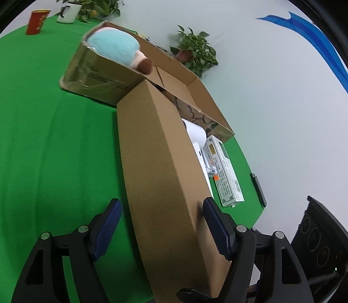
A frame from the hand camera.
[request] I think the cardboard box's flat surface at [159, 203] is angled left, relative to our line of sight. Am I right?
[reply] yes
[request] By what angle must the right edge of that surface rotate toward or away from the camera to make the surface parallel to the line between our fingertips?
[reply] turn it away from the camera by 36 degrees
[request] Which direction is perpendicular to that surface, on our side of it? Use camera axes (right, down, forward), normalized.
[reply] x=-0.51, y=-0.29, z=-0.81
